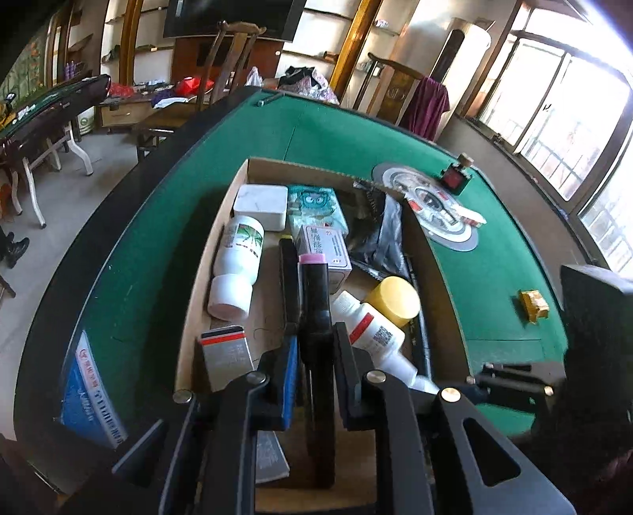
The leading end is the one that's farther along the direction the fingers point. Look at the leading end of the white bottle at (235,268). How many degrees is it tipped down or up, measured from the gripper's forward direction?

43° up.

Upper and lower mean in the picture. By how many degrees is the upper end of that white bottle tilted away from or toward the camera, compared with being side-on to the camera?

31° away from the camera.

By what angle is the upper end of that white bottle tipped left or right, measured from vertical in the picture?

10° right.

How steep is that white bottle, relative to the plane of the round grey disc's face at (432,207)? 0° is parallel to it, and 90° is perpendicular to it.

5°.

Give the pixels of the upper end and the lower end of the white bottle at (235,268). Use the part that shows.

(246,216) and (227,321)

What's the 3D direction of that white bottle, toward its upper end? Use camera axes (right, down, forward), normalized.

x=-0.01, y=-0.83, z=0.56

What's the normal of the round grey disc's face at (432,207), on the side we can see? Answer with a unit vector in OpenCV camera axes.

x=0.27, y=-0.61, z=-0.74

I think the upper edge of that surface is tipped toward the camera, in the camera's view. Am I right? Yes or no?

No.

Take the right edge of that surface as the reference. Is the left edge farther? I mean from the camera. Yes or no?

No.

